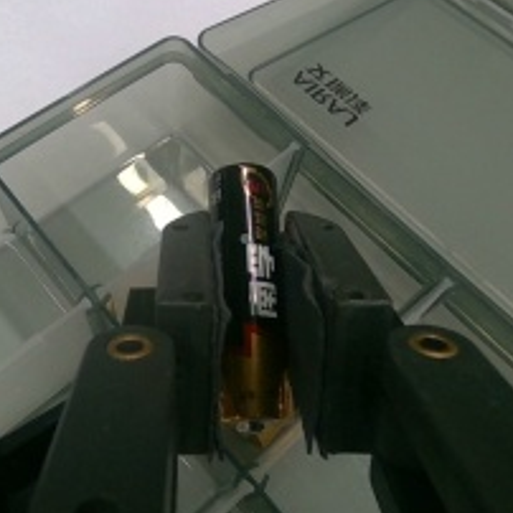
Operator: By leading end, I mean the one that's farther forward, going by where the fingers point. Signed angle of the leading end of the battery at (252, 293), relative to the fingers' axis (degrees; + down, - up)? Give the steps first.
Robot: Ends: upper (245, 163); lower (260, 430)
Axis, lower to upper (right, down, forward): x=-0.05, y=-0.89, z=0.45
Fingers: x=-0.10, y=-0.35, z=0.93
Result: -42
